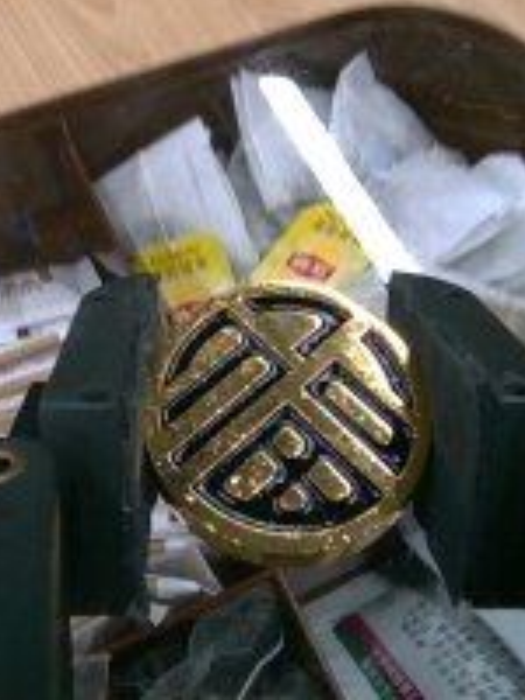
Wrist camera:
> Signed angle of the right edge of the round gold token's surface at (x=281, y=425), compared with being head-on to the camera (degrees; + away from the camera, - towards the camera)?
1
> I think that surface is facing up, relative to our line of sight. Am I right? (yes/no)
yes
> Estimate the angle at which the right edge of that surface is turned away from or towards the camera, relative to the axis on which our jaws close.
4 degrees towards the camera
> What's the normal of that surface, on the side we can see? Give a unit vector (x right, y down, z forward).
(0.00, -0.48, -0.88)
